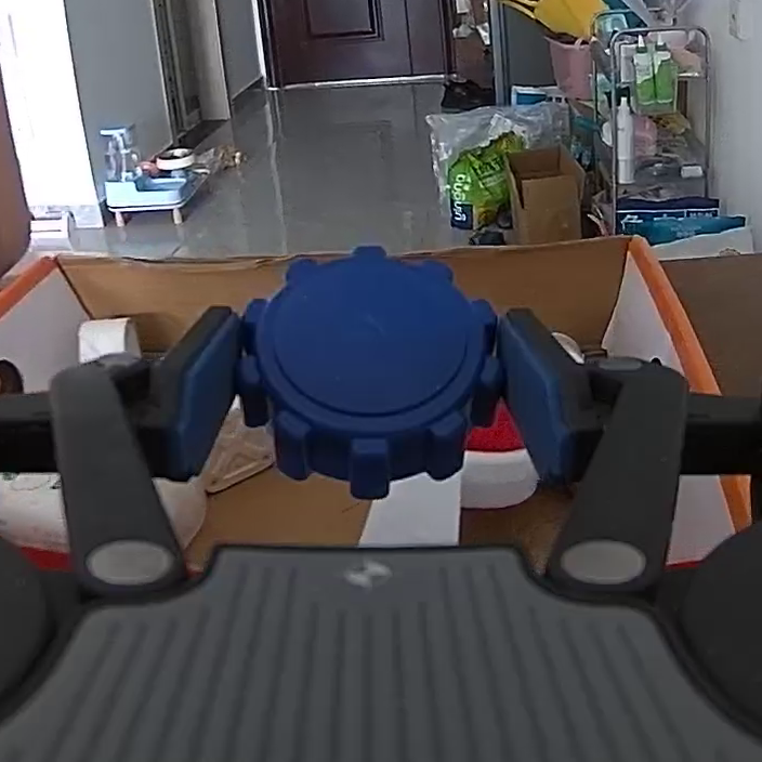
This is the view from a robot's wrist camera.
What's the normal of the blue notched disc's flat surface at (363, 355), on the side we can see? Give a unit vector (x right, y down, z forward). (0.03, -0.57, -0.82)
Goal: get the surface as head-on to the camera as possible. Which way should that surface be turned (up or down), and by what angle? turn it down by 36 degrees
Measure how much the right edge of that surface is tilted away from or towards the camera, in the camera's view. away by 1 degree
